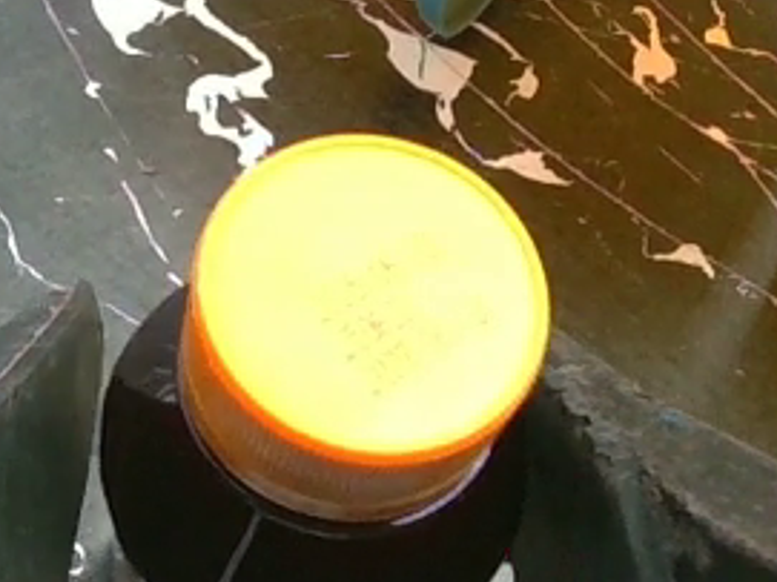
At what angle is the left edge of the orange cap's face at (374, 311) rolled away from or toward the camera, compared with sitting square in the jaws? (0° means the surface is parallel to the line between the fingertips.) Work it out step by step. Normal (right, down, forward): (0.17, -0.41, -0.90)
Line between the fingertips: (1.00, 0.00, 0.07)
Result: toward by 6 degrees
